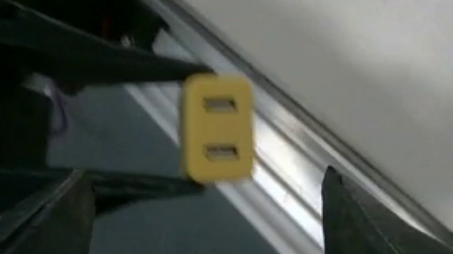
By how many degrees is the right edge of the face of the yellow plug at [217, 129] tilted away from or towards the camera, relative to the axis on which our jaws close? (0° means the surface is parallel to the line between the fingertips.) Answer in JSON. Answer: {"direction": "away", "degrees": 7}
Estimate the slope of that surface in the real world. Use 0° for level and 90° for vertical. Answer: 48 deg
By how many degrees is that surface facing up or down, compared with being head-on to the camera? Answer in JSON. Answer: {"direction": "up", "degrees": 5}
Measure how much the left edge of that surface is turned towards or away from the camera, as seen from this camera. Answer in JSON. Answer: {"direction": "towards", "degrees": 6}
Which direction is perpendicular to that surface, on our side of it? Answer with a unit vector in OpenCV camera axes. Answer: x=0.11, y=-0.10, z=-0.99
